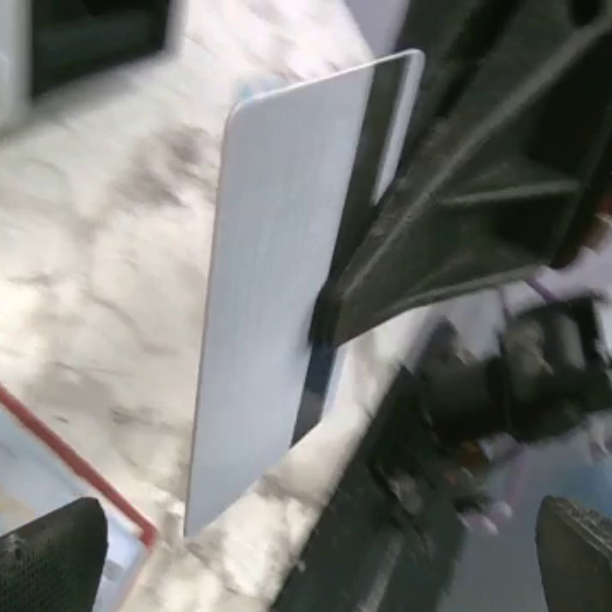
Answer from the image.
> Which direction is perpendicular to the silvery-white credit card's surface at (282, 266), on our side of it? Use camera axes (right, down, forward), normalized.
[0.82, 0.41, -0.40]
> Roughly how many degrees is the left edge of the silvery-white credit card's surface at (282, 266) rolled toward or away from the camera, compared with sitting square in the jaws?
toward by 57 degrees
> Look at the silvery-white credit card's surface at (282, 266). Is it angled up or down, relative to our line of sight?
down
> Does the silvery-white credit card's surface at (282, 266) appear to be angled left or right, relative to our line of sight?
right
